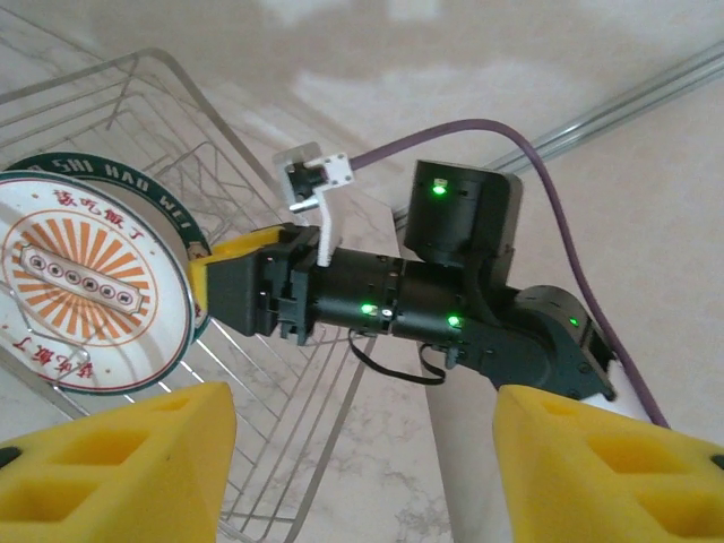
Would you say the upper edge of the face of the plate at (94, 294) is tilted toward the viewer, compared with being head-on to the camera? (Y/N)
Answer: Y
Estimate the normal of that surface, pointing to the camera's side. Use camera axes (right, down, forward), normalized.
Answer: [-0.05, 0.43, -0.90]
